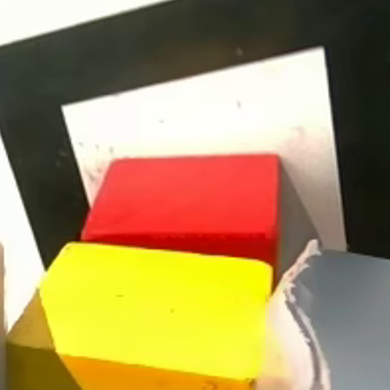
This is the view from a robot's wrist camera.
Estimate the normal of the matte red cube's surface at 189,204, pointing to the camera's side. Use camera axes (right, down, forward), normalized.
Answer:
(-0.06, -0.92, -0.38)
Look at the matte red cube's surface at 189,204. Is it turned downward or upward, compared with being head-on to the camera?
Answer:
up
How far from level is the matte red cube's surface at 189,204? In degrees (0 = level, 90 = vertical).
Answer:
88°
